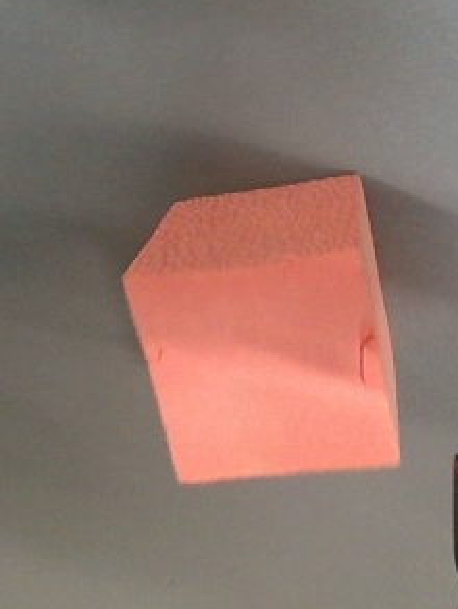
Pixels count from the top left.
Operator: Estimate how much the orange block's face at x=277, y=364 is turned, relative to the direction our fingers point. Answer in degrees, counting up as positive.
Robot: -10
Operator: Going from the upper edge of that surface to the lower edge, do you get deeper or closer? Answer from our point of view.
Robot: deeper
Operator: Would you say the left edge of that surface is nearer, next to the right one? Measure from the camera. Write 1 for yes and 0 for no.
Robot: 0
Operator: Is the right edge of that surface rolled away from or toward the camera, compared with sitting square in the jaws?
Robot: toward
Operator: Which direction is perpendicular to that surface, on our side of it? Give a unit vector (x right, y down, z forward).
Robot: [-0.18, 0.43, -0.89]
